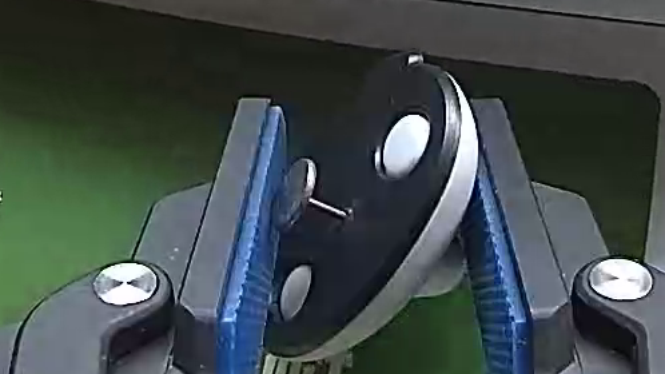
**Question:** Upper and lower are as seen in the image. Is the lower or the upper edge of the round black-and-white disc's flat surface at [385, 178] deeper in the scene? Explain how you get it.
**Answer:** Normal (right, down, forward): (-0.69, -0.46, -0.56)
Result: the upper edge

